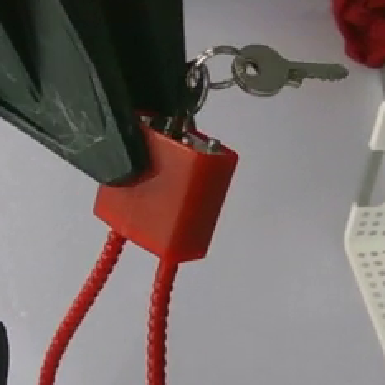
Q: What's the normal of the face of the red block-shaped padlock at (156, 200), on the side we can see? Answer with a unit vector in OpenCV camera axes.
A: (-0.56, 0.03, -0.82)
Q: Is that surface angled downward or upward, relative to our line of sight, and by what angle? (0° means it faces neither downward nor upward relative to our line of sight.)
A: Downward by 3 deg.
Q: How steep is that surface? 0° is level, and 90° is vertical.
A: 48 deg.
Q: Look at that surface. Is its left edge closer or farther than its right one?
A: Farther.
